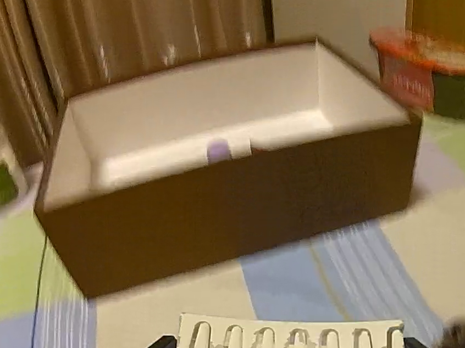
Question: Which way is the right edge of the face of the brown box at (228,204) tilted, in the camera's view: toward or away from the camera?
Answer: Away

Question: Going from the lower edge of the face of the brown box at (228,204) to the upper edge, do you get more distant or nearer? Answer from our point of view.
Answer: Nearer

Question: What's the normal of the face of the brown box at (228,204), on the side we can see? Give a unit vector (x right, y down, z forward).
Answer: (0.23, 0.55, -0.80)

